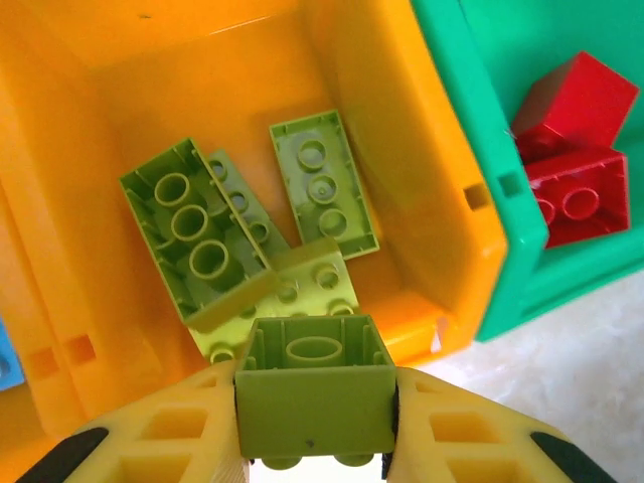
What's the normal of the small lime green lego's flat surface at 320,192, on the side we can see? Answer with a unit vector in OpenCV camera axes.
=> [0.07, -0.05, -1.00]
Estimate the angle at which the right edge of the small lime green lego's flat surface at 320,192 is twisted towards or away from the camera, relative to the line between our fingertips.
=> away by 3°
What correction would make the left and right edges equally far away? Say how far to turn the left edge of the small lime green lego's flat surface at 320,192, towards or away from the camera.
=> turn it away from the camera by 4°
